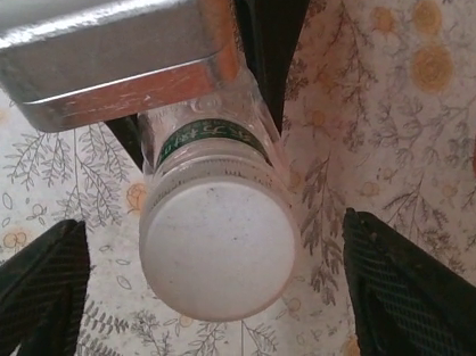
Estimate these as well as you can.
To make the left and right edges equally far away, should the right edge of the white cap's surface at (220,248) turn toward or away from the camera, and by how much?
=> turn it toward the camera by 4 degrees
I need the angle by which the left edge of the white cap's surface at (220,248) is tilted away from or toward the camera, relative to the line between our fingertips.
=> toward by 3 degrees
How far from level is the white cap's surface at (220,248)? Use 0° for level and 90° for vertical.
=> 18 degrees
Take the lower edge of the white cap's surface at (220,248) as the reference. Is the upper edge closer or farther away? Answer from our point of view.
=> closer
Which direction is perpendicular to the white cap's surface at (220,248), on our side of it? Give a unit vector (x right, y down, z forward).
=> (0.10, 0.40, -0.91)
